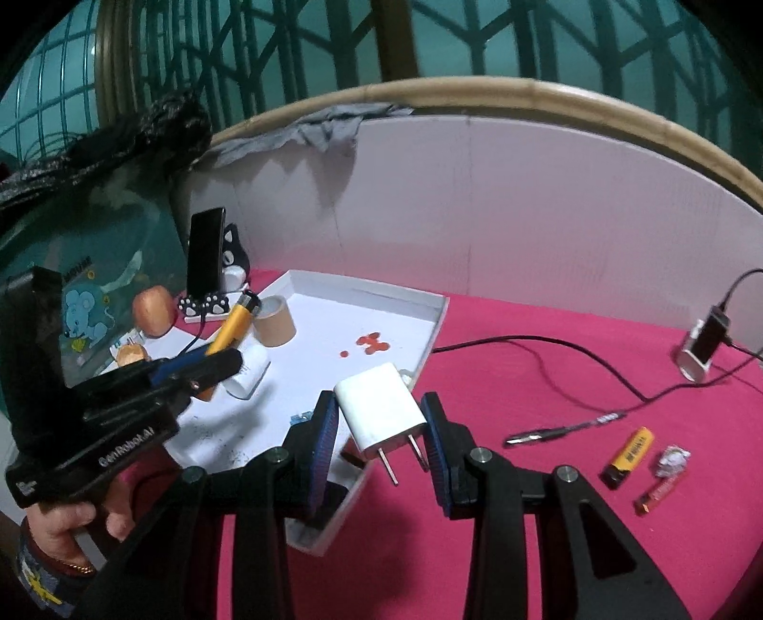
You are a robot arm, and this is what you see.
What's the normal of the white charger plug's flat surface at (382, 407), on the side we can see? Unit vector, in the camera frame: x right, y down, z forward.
x=-0.07, y=-0.64, z=-0.76

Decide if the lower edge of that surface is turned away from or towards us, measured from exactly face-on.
towards us

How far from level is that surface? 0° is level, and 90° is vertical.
11 degrees

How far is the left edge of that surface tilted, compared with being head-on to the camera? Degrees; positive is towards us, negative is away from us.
-4

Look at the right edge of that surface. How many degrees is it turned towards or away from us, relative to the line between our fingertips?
towards us by 5 degrees

